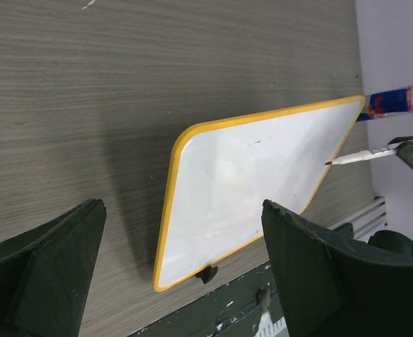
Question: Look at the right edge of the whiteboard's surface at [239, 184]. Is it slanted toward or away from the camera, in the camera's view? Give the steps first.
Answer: Normal (right, down, forward): [0.61, 0.55, -0.57]
Result: away

